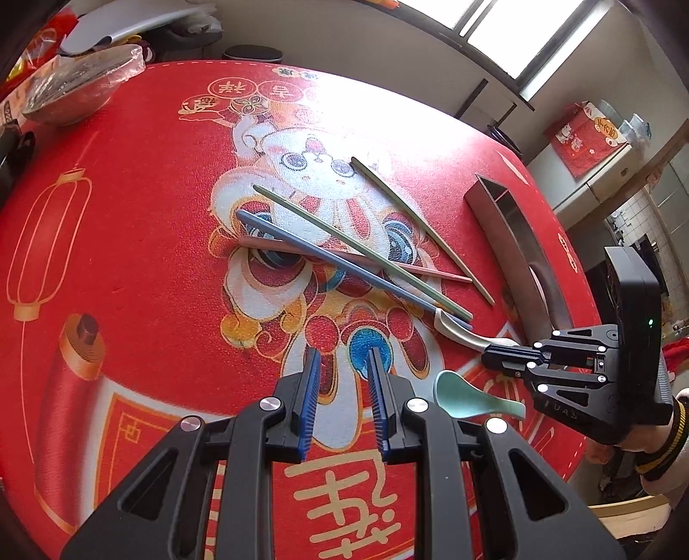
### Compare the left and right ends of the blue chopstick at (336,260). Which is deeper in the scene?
The right end.

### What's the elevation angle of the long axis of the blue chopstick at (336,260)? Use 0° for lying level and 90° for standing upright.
3°.

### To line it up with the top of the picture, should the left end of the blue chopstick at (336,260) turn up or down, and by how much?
Turn it 26° down.

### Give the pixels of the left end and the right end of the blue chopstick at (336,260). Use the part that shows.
(235,212) and (436,311)

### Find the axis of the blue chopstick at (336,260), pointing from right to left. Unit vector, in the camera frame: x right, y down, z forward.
[-0.88, -0.42, -0.23]

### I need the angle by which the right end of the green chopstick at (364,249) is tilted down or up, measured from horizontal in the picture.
32° down.

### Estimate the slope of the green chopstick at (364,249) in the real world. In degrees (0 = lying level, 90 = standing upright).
1°.

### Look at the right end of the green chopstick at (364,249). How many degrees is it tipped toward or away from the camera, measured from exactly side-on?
7° away from the camera.

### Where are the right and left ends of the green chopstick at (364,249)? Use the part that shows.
(471,320) and (253,185)

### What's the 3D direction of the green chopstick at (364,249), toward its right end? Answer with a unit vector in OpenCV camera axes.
[0.85, 0.51, 0.09]

